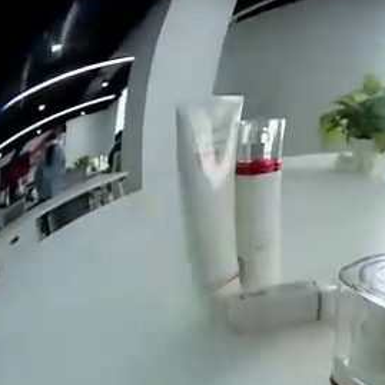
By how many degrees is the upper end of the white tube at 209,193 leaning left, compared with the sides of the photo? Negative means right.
2

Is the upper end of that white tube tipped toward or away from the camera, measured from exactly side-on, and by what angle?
10° toward.

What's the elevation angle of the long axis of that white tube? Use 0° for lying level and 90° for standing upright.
88°.

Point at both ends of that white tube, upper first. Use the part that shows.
213,97 and 219,288

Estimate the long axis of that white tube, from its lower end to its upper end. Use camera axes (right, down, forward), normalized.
[-0.13, -0.98, -0.14]

